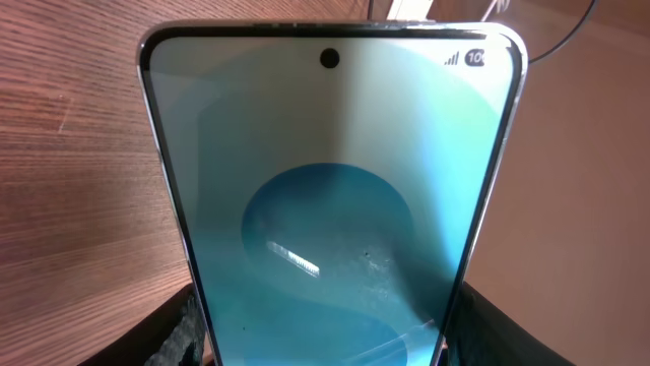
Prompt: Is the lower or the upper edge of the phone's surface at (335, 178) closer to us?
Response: upper

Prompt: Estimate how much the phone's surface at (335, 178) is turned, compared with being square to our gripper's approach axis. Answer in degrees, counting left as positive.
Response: 1

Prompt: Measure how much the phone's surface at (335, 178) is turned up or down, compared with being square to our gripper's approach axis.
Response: 0°

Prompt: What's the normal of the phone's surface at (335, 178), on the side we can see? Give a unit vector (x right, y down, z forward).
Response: x=-0.02, y=0.44, z=-0.90

